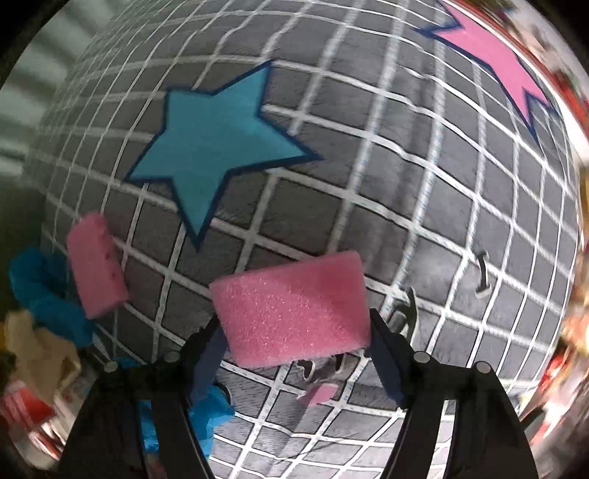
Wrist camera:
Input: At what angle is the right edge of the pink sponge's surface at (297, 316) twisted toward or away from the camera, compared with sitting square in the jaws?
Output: 1 degree toward the camera
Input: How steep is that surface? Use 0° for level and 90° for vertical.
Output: 4 degrees
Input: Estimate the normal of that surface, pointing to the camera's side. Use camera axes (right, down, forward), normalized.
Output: (-0.03, 0.00, -1.00)
